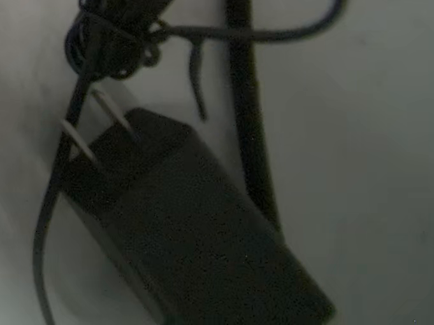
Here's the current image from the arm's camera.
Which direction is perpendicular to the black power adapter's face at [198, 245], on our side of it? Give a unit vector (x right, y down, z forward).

x=0.59, y=0.16, z=-0.79

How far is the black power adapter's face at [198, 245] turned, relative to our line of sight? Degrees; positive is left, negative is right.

-35

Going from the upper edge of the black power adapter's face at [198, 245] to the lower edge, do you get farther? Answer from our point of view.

Yes

